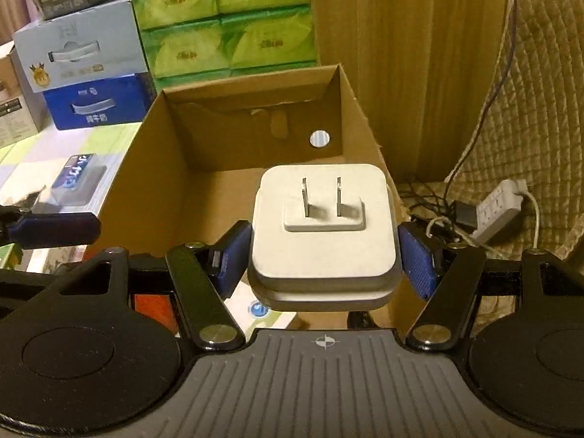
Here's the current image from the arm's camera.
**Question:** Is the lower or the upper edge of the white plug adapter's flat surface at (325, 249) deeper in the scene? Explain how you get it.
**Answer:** Normal (right, down, forward): x=-0.09, y=-0.53, z=-0.84
Result: the upper edge

